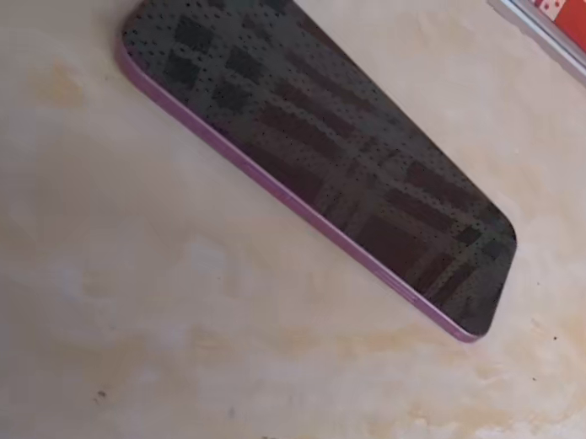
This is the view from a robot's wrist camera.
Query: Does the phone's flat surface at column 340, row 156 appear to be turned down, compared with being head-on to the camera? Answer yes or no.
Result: no
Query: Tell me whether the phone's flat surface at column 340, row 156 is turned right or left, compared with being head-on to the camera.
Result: right
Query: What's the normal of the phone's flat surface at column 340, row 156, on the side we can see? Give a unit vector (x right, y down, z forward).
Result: (0.37, -0.47, -0.80)
